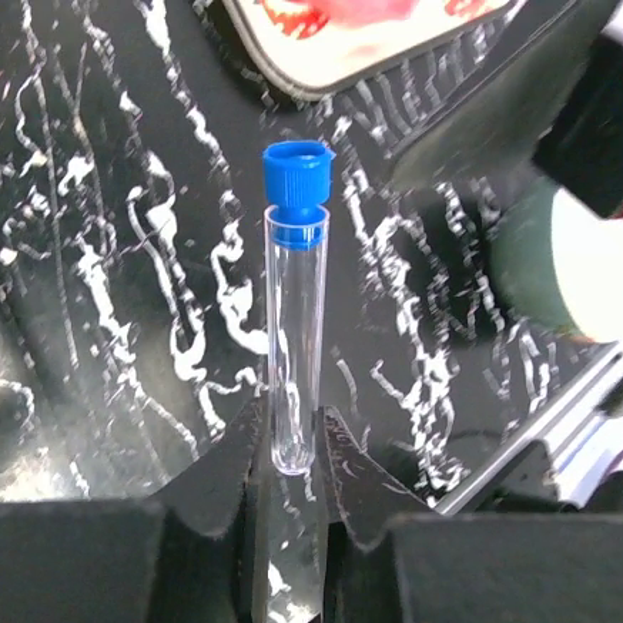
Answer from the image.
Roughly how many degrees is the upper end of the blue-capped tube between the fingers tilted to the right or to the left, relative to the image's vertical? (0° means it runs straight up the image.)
1 degree to the right
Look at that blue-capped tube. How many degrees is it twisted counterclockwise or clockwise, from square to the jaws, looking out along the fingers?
1 degree clockwise
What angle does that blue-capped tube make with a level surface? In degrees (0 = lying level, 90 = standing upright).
33 degrees
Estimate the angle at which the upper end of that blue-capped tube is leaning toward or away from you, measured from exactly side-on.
38 degrees toward me
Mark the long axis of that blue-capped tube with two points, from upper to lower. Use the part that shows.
(299,141) and (292,475)
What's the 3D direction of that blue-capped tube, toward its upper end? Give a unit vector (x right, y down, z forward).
[0.03, -0.82, -0.57]
